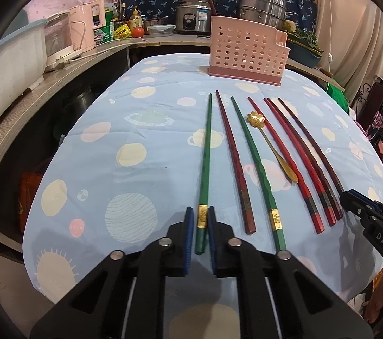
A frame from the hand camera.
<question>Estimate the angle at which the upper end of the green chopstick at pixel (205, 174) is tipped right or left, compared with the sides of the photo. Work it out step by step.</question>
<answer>Ends: upper (210, 93); lower (199, 254)
Result: Right by 4 degrees.</answer>
